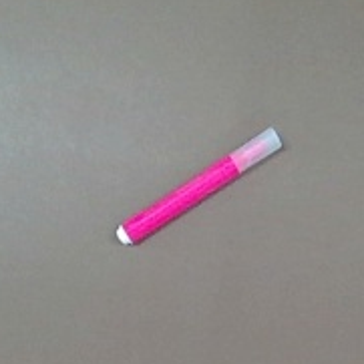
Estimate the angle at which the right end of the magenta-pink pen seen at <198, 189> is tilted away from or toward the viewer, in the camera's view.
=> 2° away
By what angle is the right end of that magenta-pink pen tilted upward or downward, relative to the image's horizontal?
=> 34° up
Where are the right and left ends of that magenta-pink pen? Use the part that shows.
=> <278, 136> and <120, 241>
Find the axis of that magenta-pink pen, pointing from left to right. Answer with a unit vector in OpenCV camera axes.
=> (0.84, -0.54, 0.02)
